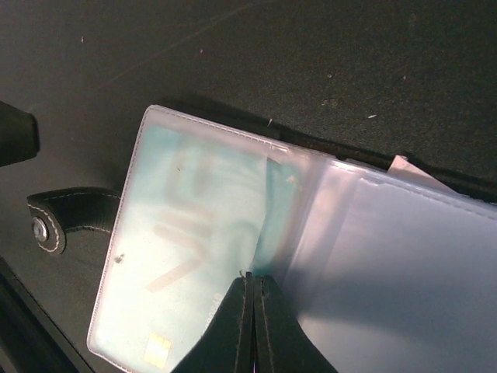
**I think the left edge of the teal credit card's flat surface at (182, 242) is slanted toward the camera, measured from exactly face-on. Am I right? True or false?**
False

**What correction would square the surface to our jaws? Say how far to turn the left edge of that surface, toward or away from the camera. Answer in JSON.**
{"turn": "toward", "degrees": 26}

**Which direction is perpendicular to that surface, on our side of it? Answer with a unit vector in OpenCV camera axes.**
x=-0.45, y=0.00, z=-0.89

